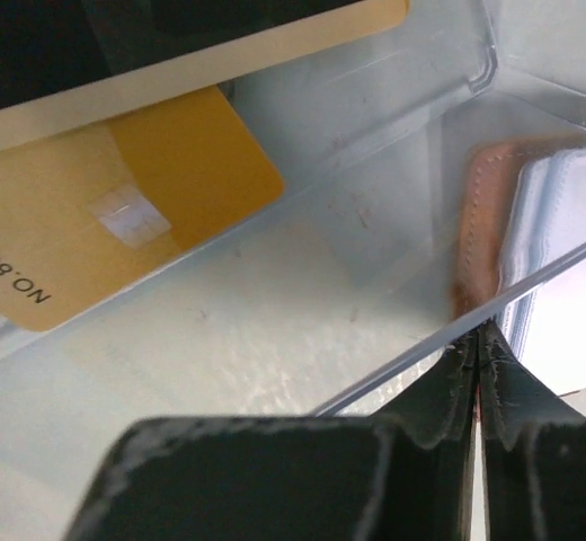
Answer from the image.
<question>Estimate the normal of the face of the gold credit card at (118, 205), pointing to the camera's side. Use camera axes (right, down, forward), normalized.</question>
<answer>(0.16, 0.49, -0.85)</answer>
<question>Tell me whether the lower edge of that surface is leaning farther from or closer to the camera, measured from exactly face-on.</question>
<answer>farther</answer>
